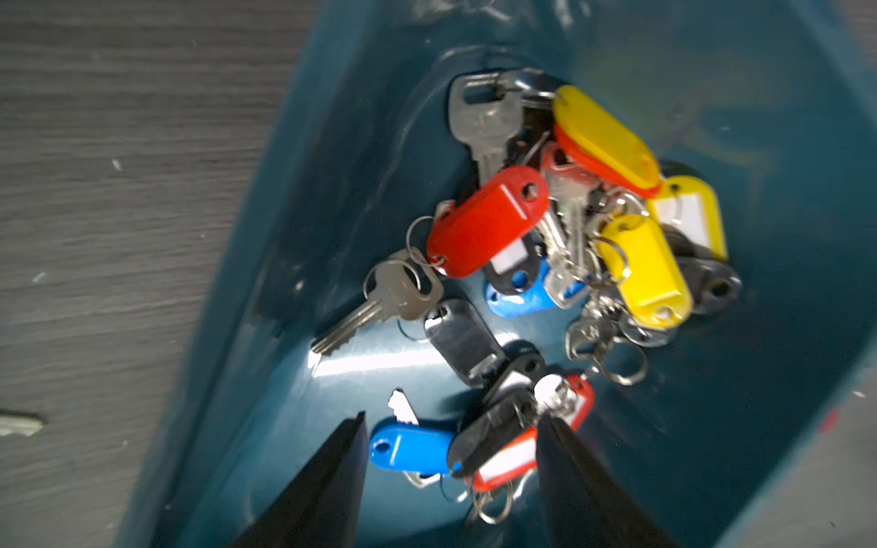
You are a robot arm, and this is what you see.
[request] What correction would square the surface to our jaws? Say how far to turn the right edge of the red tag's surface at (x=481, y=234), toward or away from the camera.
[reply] turn it 5 degrees away from the camera
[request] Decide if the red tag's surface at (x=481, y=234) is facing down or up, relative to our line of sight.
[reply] down
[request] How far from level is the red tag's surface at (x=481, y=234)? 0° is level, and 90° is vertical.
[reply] 17 degrees
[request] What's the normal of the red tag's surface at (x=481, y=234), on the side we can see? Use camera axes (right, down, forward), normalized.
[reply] (-0.10, 0.40, -0.91)
